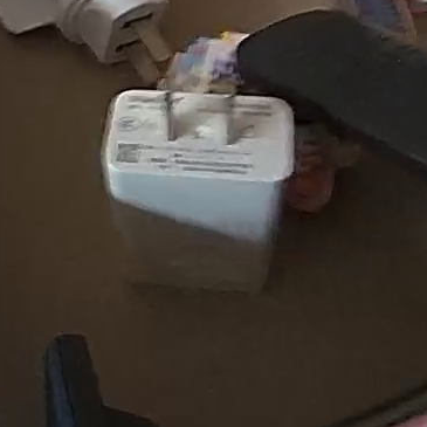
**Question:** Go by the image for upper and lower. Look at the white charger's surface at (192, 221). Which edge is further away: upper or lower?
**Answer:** Lower.

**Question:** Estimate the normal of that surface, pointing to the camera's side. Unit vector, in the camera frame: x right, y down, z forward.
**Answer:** (-0.05, 0.79, -0.61)

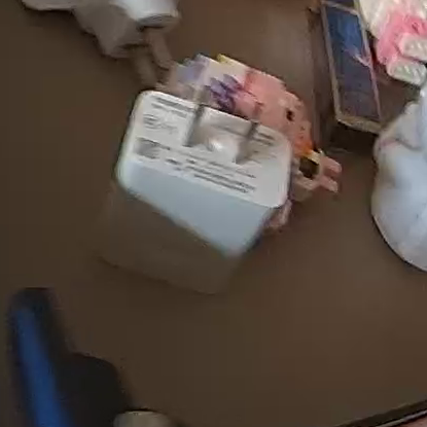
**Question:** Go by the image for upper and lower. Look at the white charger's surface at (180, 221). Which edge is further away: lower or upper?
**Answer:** Lower.

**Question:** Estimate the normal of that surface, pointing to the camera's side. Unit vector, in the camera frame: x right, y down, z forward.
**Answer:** (-0.13, 0.80, -0.59)

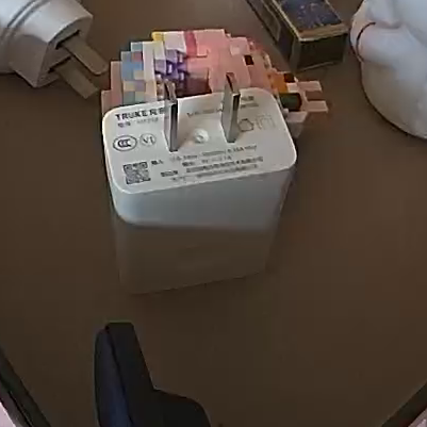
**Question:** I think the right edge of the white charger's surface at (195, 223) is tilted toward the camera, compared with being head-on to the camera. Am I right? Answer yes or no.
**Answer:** No.

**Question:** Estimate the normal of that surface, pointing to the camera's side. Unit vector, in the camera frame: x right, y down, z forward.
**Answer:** (0.24, 0.81, -0.54)

